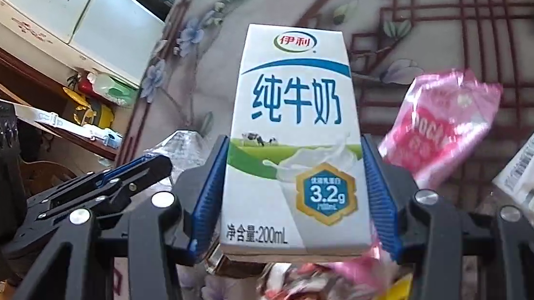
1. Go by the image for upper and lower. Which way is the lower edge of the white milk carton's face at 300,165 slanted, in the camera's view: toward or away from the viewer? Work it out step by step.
Normal (right, down, forward): (-0.01, -0.41, -0.91)
Result: toward the viewer
